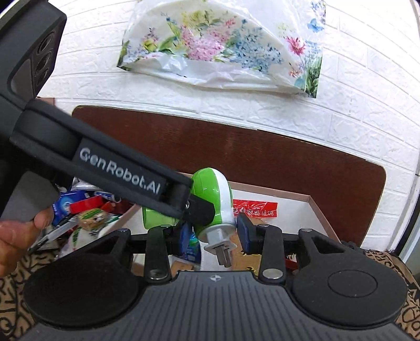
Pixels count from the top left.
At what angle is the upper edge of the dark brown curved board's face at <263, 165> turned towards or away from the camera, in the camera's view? Towards the camera by 10°.
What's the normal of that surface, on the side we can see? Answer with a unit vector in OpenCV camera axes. x=-0.16, y=0.20, z=-0.97
